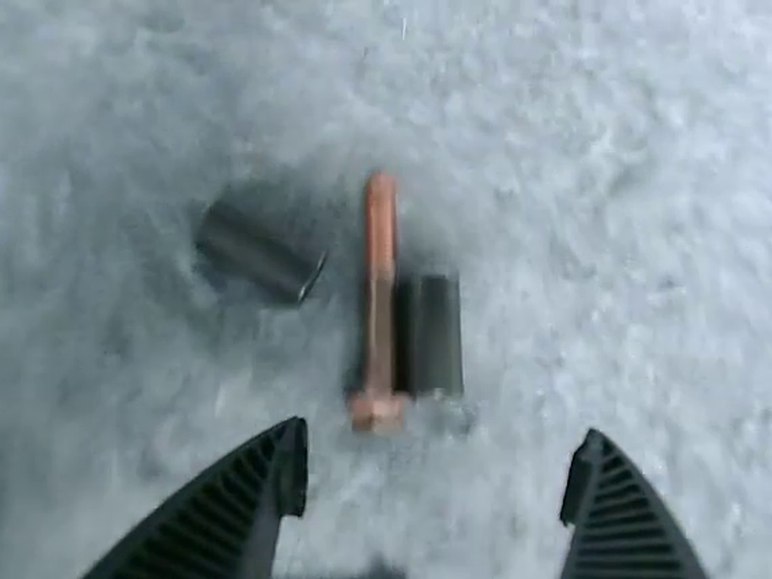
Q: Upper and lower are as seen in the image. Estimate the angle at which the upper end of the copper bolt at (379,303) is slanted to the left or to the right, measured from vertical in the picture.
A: 1 degree right
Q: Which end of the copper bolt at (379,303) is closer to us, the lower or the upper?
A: lower
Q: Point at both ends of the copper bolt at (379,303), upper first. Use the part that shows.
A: (381,173) and (377,431)
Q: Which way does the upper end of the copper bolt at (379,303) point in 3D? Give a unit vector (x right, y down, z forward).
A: x=0.01, y=-0.95, z=0.31
